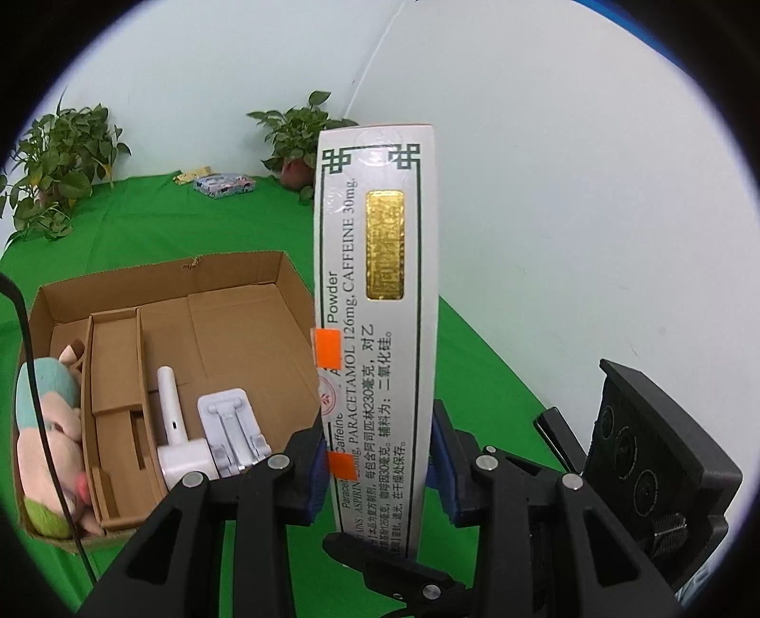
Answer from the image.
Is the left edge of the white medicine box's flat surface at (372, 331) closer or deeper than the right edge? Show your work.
Normal (right, down, forward): (-0.13, 0.14, -0.98)
Result: deeper
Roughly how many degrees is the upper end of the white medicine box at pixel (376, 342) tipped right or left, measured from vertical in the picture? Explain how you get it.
Ends: upper (377, 123); lower (379, 561)
Result: 0 degrees
